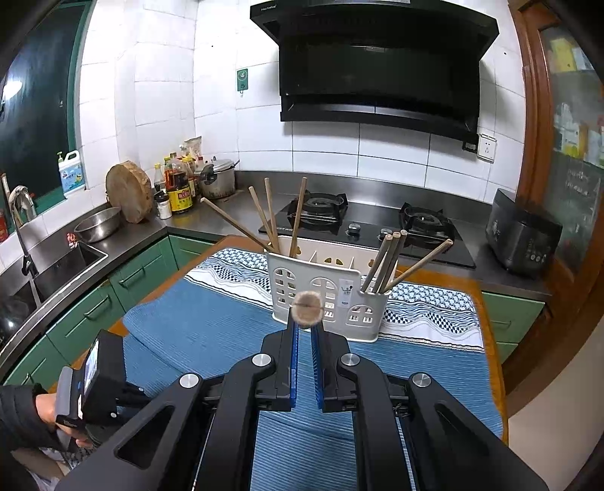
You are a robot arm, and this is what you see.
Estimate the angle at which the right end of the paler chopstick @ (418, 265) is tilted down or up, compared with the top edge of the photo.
37 deg up
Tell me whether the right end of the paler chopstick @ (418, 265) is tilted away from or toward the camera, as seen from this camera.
Toward the camera
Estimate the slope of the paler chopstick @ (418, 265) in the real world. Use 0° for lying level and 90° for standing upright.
58 deg
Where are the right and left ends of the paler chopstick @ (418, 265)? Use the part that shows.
(451, 239) and (384, 289)
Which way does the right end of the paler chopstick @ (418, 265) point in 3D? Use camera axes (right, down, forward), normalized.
x=0.33, y=-0.54, z=-0.77
